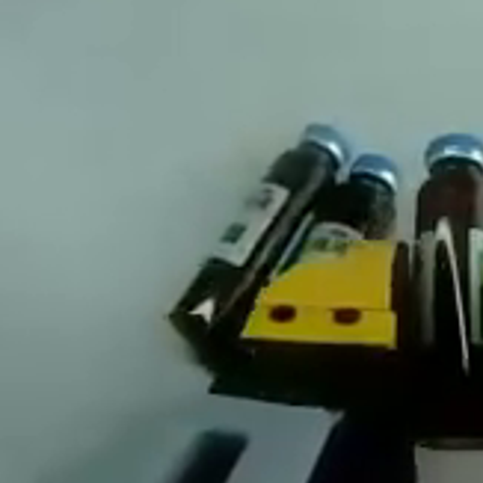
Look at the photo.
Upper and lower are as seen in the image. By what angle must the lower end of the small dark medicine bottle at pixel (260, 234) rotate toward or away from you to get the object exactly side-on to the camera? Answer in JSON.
{"turn": "away", "degrees": 24}

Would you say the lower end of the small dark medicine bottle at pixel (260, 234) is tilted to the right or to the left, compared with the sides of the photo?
left

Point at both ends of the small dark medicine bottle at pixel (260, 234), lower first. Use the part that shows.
(185, 338) and (335, 129)

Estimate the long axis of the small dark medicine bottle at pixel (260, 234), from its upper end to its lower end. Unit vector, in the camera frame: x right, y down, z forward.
[-0.55, 0.75, -0.37]

